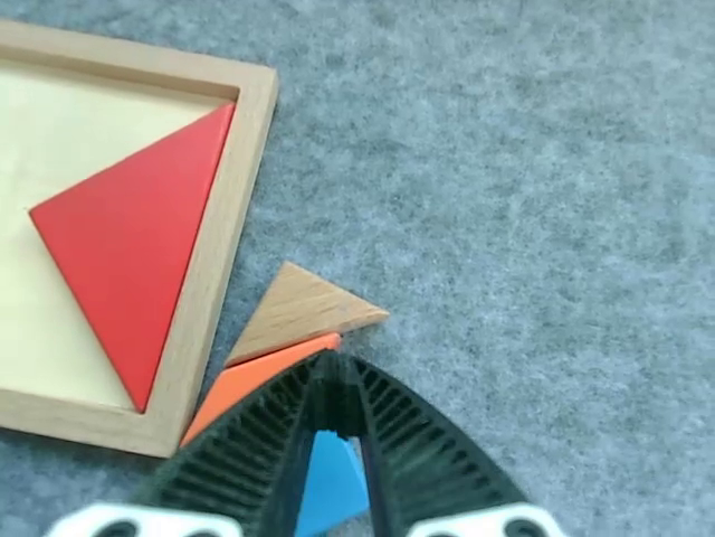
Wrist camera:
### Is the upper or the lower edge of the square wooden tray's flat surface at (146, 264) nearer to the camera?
The lower edge.

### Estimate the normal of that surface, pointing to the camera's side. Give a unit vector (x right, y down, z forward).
x=0.02, y=-0.26, z=-0.96

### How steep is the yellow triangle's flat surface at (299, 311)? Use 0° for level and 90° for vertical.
2°.

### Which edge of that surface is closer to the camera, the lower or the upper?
The lower edge.

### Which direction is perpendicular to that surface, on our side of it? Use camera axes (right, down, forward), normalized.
x=-0.01, y=-0.28, z=-0.96

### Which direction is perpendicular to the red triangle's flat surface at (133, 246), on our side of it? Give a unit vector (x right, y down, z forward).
x=0.03, y=-0.26, z=-0.96

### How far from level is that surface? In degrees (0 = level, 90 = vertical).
0°.

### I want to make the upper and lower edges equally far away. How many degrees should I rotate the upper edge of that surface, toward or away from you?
Turn it toward me by 19°.

